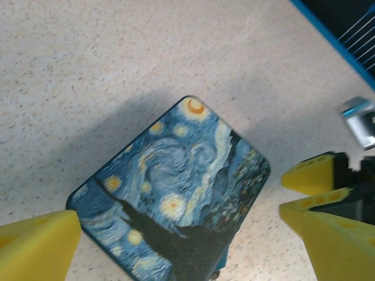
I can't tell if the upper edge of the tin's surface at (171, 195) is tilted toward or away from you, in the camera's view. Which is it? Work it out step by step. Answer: Normal (right, down, forward): (0.31, -0.42, -0.85)
Result: Away.
